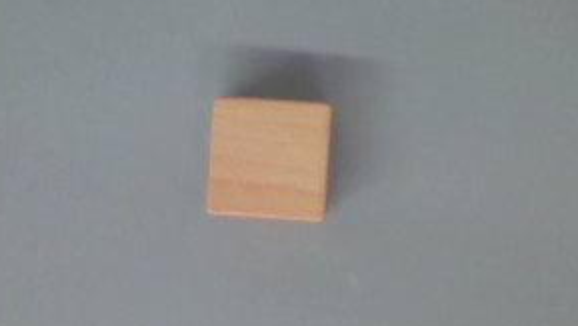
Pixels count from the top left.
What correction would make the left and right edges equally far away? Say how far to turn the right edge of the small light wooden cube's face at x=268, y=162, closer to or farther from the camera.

Turn it 2 deg farther from the camera

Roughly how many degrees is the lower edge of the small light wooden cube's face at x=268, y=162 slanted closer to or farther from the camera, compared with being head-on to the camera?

0 deg

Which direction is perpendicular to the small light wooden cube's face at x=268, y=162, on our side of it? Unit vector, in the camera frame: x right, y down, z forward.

[-0.02, 0.00, -1.00]

